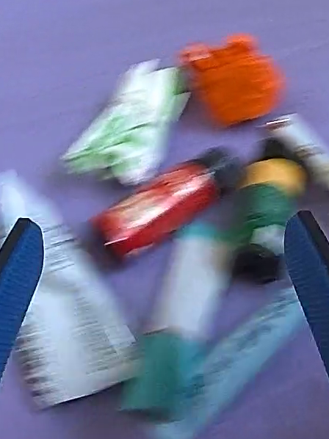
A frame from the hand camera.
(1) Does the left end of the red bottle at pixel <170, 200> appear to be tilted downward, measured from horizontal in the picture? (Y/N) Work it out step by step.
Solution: Ends: left <102, 242>; right <237, 156>
Result: Y
